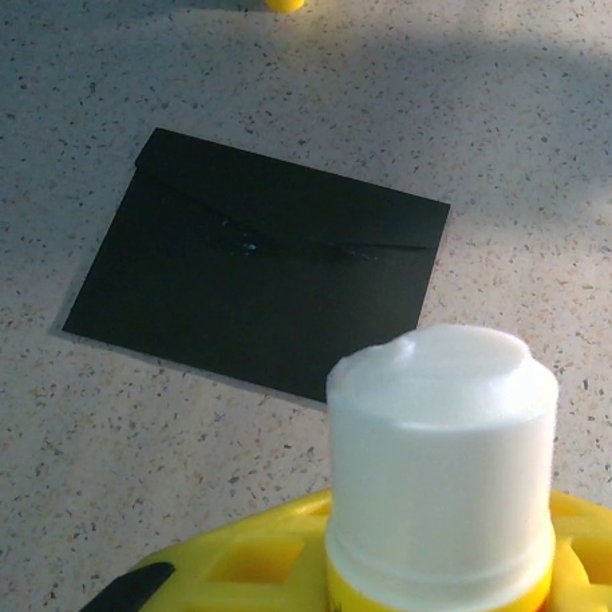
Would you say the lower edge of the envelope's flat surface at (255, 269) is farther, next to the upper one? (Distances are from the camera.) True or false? false
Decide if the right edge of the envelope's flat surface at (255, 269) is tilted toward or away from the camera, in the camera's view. toward the camera
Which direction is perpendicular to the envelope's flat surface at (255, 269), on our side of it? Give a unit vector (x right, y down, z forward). (-0.16, -0.27, -0.95)
